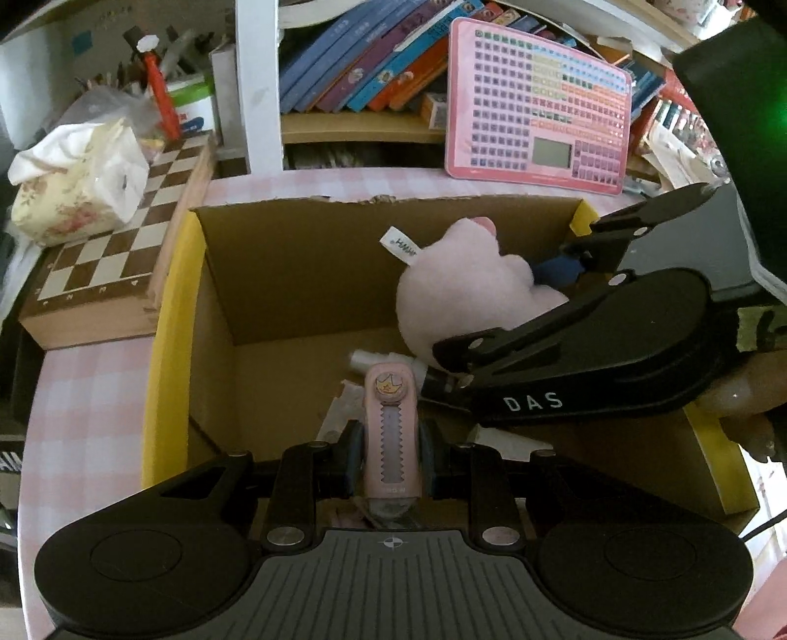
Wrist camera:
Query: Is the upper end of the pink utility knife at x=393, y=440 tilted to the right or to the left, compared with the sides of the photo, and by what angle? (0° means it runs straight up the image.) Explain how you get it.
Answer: Ends: upper x=393, y=361; lower x=392, y=518
Result: 0 degrees
